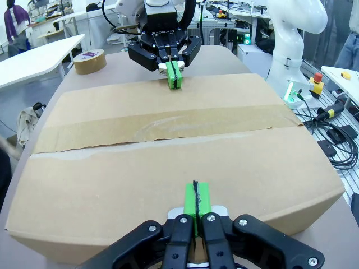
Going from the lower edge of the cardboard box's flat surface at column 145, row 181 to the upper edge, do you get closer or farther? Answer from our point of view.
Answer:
farther
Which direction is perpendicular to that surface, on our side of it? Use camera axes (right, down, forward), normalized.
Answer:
(-0.02, -0.77, -0.63)
